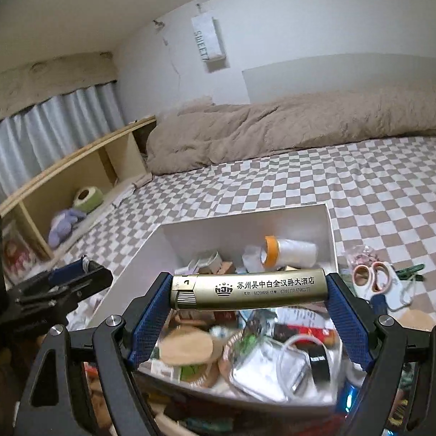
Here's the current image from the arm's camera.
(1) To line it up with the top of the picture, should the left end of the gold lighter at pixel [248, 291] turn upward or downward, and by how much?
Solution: Turn it up by 4°.
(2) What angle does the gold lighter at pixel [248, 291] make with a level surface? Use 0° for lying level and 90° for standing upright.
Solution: 13°.
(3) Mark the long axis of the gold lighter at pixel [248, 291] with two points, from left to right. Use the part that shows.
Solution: [170, 293] and [326, 283]
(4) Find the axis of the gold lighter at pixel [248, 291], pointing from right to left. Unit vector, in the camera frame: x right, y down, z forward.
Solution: x=-0.99, y=0.06, z=0.11
